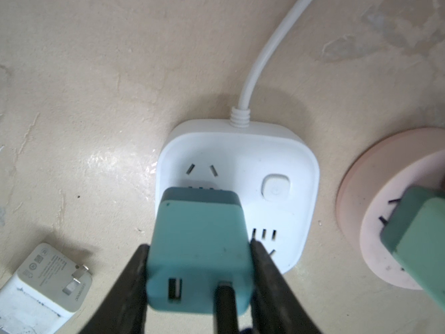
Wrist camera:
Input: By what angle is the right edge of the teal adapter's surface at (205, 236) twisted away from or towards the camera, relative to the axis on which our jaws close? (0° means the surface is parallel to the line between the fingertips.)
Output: away from the camera by 2°
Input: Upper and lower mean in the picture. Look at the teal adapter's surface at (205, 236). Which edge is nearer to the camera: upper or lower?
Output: the lower edge
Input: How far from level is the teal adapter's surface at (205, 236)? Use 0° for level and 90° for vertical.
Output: 89°
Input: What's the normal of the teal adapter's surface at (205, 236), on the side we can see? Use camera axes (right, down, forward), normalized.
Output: x=0.08, y=-0.88, z=-0.47
